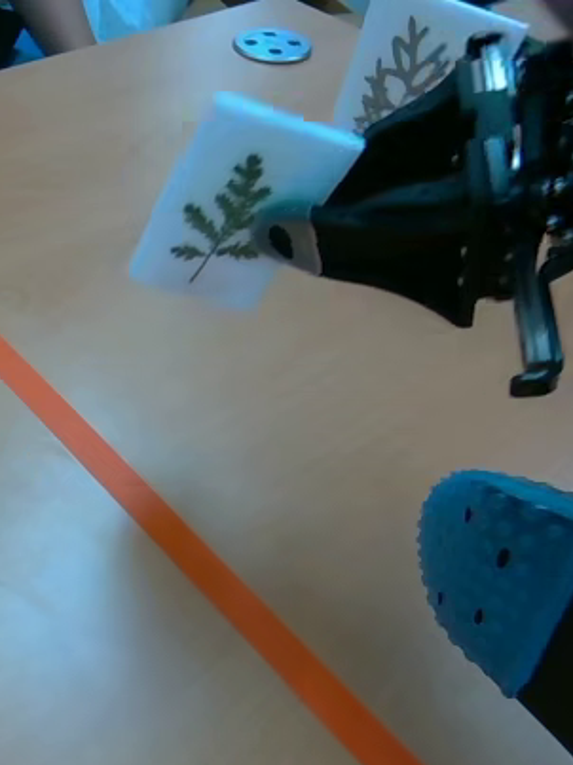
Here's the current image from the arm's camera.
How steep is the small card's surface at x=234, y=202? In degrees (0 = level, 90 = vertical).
83°
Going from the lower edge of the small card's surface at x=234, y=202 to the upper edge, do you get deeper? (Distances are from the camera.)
No
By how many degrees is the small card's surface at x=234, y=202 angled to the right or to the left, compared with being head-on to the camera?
Right by 1°
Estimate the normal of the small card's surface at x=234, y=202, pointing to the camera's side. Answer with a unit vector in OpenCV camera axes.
[0.04, 0.77, -0.63]
